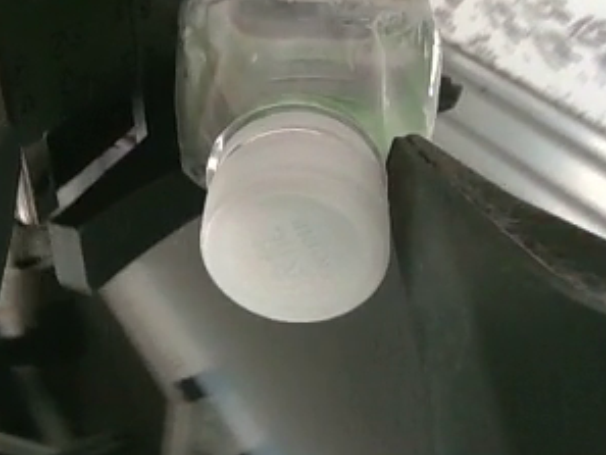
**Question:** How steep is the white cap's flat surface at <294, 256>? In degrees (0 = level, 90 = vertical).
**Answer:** 50°

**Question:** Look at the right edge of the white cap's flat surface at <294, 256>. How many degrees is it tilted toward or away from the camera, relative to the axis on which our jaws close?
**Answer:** toward by 9°

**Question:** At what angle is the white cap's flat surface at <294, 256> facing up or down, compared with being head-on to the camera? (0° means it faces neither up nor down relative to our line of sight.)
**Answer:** down by 34°

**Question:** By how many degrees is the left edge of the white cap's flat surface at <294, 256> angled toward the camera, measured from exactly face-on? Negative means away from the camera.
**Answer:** -5

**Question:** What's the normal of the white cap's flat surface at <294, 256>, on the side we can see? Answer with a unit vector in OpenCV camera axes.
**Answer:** (-0.06, 0.53, -0.84)

